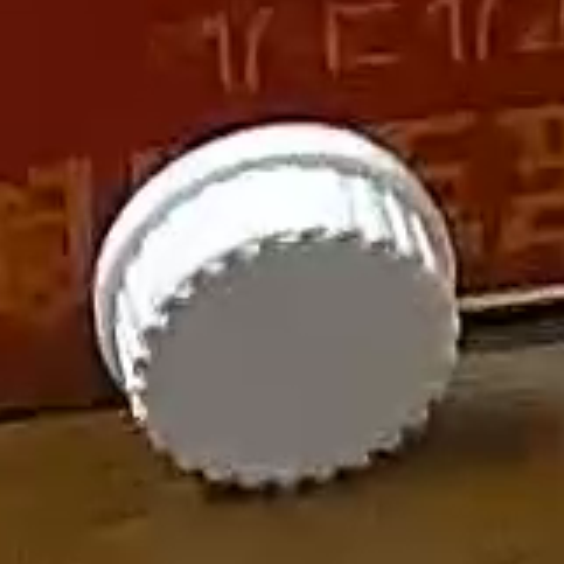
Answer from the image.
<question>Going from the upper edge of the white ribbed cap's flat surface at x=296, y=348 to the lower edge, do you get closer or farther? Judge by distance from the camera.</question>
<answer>Farther.</answer>
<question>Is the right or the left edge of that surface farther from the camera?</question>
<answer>Right.</answer>
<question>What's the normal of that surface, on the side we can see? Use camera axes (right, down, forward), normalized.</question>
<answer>[0.21, 0.53, -0.82]</answer>
